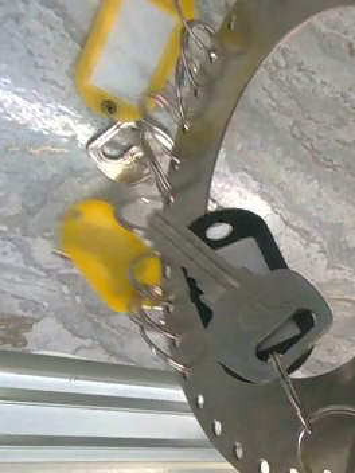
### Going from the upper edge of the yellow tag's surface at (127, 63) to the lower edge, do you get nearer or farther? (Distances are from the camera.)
Farther.

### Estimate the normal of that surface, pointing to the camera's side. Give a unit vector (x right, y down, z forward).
x=0.16, y=0.56, z=-0.81

